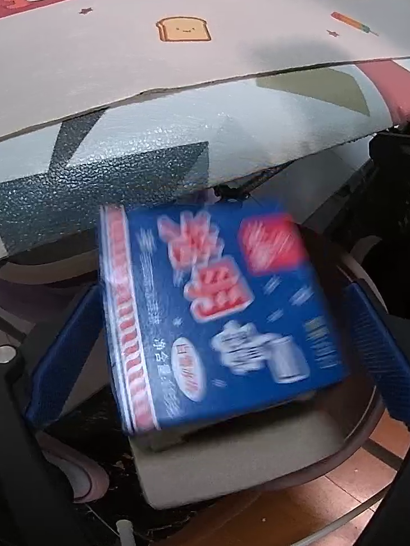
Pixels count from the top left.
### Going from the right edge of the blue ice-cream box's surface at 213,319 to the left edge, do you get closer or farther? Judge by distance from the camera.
Closer.

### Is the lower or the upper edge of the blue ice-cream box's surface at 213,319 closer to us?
Lower.

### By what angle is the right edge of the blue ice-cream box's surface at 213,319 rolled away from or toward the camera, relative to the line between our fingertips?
13 degrees away.

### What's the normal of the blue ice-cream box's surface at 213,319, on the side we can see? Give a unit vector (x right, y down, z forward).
x=0.20, y=-0.42, z=-0.89

